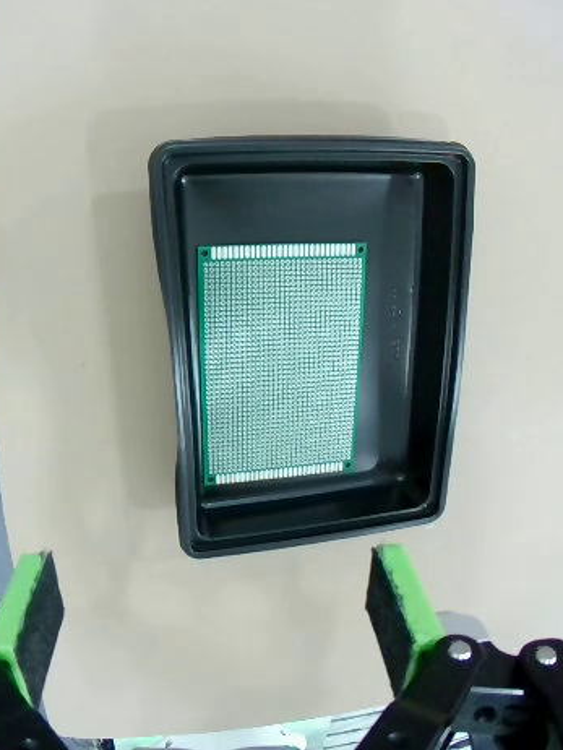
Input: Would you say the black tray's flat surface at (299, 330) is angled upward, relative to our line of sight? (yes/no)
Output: no
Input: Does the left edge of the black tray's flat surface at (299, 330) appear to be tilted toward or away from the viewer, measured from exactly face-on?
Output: toward
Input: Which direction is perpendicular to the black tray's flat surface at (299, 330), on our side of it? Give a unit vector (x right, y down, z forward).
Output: (0.25, 0.36, -0.90)
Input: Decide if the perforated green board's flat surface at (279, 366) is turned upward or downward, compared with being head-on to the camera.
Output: down
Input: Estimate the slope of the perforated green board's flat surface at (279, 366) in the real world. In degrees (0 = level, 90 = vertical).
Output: 2°
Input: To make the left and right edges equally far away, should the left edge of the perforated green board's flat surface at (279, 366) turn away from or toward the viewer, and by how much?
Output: turn it away from the viewer by 16°
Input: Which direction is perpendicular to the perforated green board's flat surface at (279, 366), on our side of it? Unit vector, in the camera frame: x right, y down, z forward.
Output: (0.27, 0.35, -0.90)
